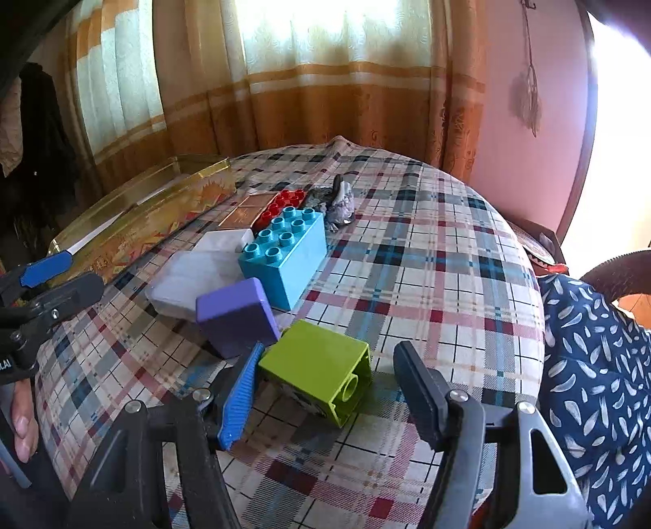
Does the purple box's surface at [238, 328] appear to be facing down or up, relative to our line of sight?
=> down
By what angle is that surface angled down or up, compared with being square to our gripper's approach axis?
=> 26 degrees down
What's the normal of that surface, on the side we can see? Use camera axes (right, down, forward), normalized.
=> x=0.33, y=0.57, z=-0.76
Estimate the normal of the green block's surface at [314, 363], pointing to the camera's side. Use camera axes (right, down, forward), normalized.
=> x=-0.17, y=-0.78, z=-0.61
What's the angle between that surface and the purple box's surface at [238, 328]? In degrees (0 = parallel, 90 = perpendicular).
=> 88 degrees
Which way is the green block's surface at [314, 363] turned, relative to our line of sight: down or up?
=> up
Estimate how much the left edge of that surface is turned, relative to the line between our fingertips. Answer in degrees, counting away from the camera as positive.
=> 10
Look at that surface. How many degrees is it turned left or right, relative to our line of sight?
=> 14 degrees left
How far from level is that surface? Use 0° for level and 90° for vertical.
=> 3 degrees
